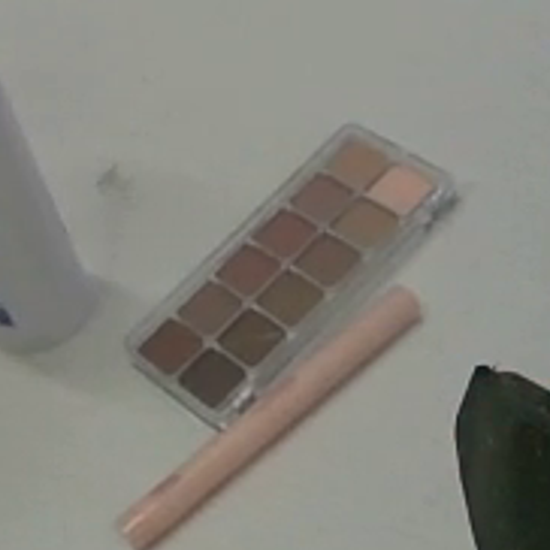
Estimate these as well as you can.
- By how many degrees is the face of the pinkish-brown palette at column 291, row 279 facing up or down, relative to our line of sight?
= up by 36°
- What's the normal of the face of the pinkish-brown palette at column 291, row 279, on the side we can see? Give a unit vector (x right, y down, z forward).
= x=-0.12, y=-0.58, z=-0.80
